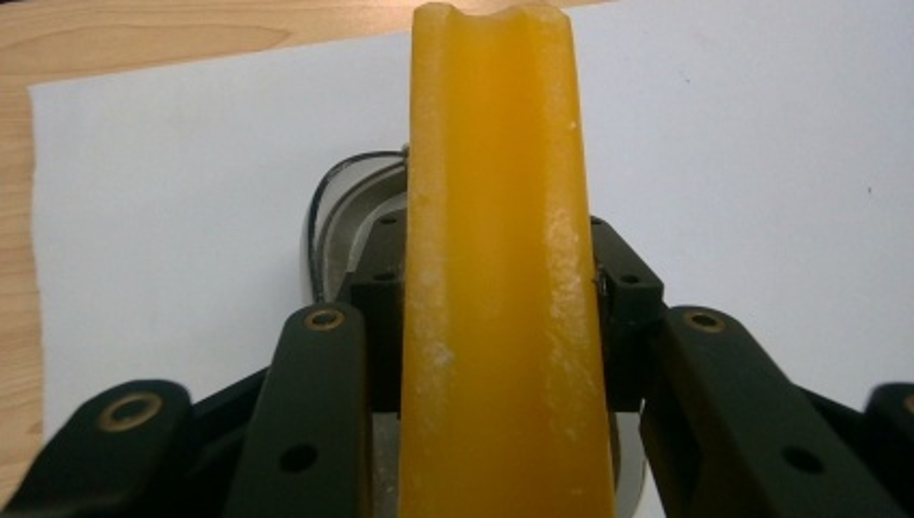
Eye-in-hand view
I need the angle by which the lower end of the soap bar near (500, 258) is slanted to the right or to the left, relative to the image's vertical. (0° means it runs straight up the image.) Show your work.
Ends: lower (509, 517); upper (491, 0)
Result: 2 degrees right
